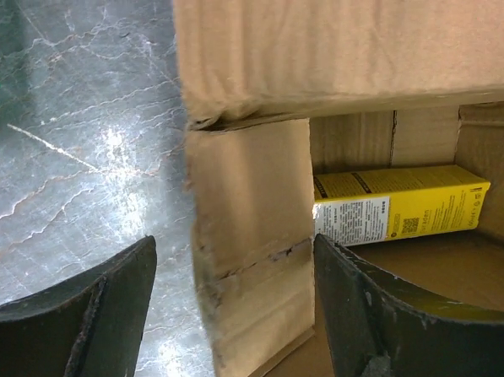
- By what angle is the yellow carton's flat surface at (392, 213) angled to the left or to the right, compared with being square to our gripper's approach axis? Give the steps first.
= Normal (right, down, forward): [0.16, 0.31, -0.94]
Fingers: [-0.03, -0.73, 0.68]
Result: 8° right
